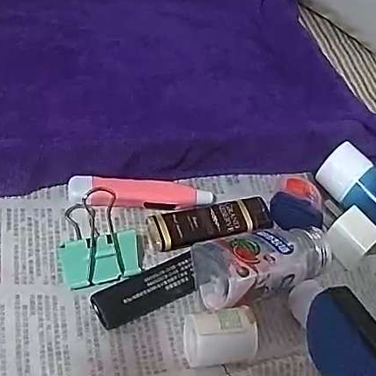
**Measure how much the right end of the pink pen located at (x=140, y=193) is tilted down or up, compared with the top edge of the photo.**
4 degrees down

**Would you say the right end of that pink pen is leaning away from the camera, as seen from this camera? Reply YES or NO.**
YES

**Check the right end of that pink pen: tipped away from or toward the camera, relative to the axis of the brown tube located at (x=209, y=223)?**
toward

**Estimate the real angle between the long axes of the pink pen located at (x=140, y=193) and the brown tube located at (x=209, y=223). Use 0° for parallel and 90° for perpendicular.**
17 degrees

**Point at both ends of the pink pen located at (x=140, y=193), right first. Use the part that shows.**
(x=213, y=198) and (x=67, y=188)

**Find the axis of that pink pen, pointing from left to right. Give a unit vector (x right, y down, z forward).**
(0.96, 0.07, 0.26)

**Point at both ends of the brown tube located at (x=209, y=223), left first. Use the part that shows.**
(x=149, y=236) and (x=268, y=210)

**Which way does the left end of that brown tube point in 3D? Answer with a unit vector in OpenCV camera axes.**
(-0.89, 0.16, -0.43)

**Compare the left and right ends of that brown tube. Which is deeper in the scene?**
right

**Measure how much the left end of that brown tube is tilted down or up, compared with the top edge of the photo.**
13 degrees down

